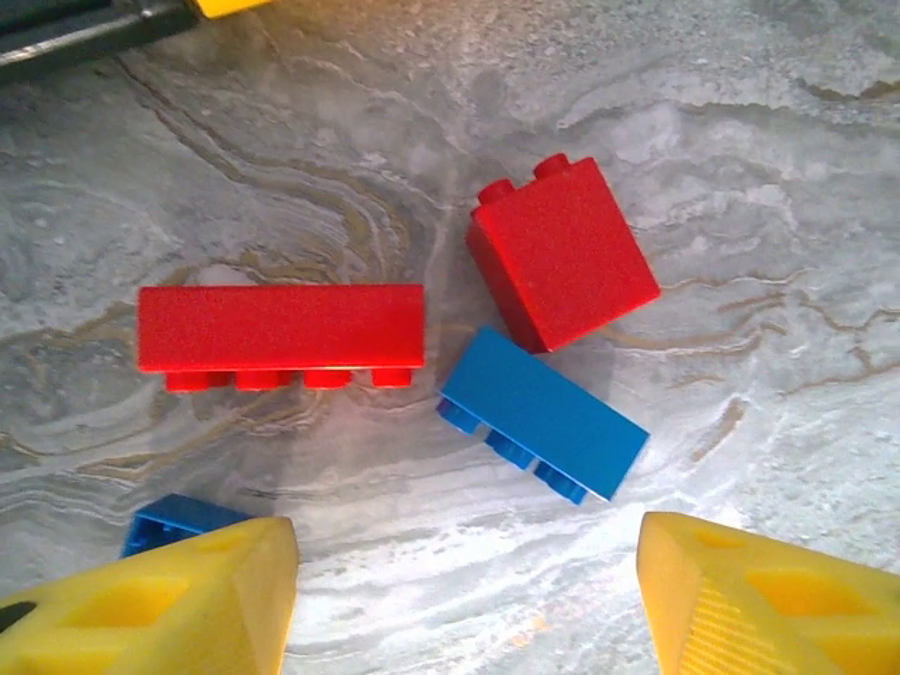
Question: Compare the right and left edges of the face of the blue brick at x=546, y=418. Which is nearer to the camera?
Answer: the left edge

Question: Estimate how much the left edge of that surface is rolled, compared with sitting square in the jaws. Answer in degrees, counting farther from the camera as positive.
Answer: -7

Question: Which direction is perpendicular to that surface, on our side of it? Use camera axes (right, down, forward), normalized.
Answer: [0.09, -0.09, -0.99]

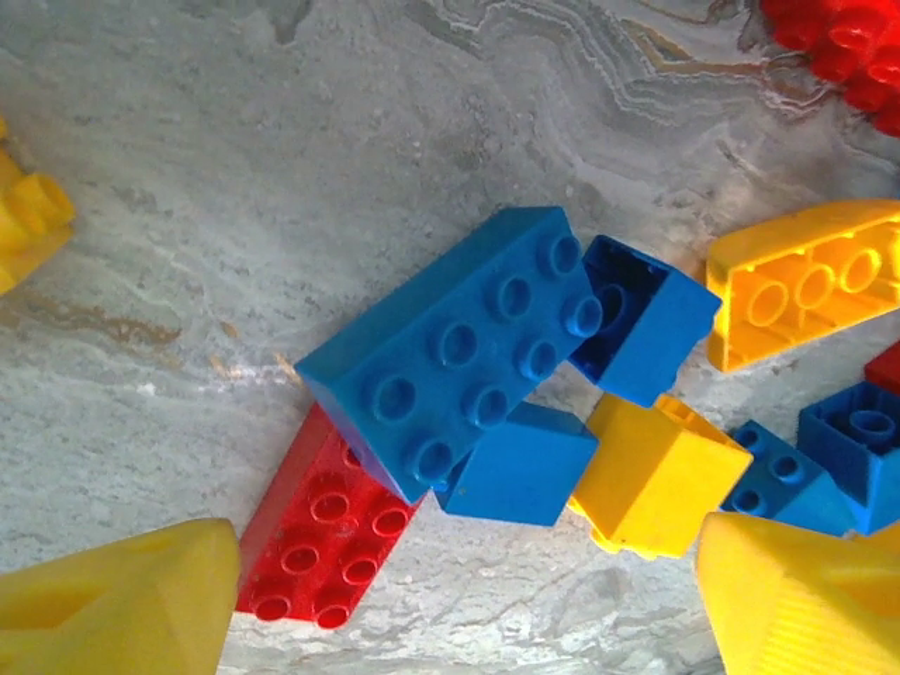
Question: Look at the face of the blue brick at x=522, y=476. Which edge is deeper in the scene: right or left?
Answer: the right edge

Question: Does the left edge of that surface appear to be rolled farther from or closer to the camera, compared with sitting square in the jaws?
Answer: closer to the camera

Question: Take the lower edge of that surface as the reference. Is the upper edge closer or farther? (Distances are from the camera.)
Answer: closer

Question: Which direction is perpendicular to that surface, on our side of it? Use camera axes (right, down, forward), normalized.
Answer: [0.31, 0.39, -0.87]

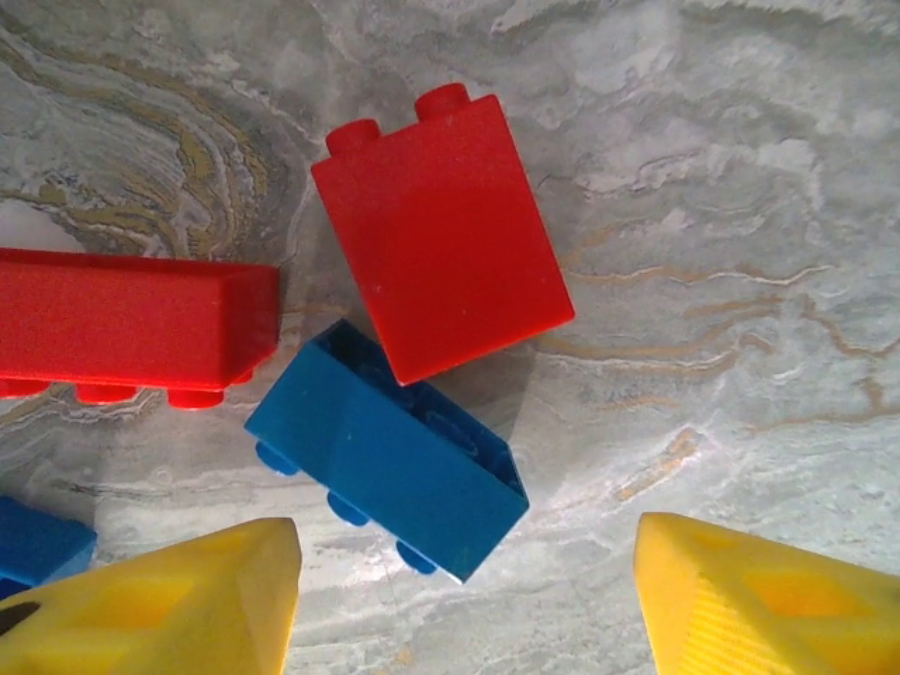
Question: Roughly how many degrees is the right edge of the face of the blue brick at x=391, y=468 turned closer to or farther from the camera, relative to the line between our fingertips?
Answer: 4 deg farther from the camera

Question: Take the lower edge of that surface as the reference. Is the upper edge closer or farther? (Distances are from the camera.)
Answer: closer

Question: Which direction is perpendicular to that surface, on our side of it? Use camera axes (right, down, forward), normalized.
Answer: [0.05, 0.12, -0.99]

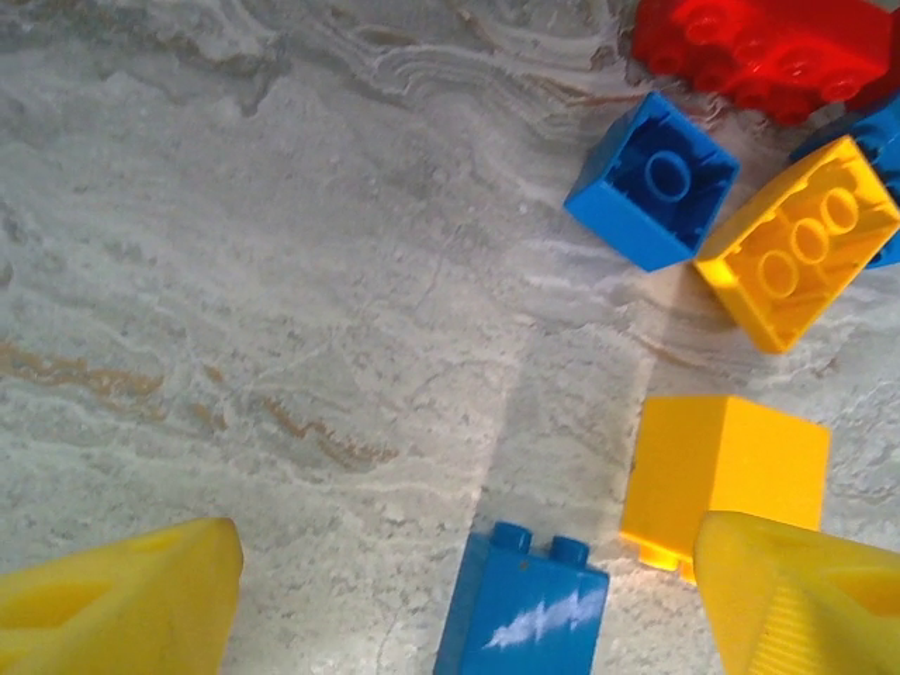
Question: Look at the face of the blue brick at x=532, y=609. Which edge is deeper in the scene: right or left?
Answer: the right edge

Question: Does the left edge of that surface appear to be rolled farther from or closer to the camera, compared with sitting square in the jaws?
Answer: closer to the camera

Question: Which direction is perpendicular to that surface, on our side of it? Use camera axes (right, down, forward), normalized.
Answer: [0.26, -0.12, -0.96]

